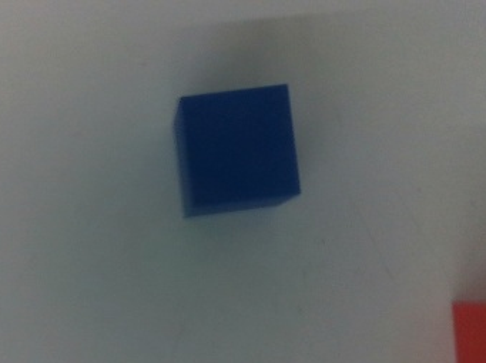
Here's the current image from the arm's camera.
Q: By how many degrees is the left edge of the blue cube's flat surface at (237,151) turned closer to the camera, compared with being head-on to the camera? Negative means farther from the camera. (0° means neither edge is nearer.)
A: 7
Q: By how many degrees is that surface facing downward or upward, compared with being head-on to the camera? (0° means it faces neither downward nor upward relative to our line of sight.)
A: Upward by 13 degrees
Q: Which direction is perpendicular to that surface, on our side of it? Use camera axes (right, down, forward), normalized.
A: (0.12, -0.18, -0.98)
